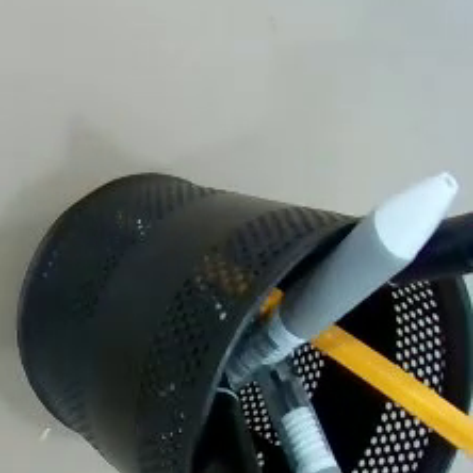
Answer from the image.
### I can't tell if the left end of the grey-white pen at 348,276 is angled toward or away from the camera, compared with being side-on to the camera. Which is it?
away

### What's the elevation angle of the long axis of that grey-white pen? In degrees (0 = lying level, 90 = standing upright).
48°

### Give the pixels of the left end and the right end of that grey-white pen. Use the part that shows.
236,368 and 453,178

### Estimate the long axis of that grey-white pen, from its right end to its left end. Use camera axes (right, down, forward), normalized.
[-0.54, 0.55, 0.63]

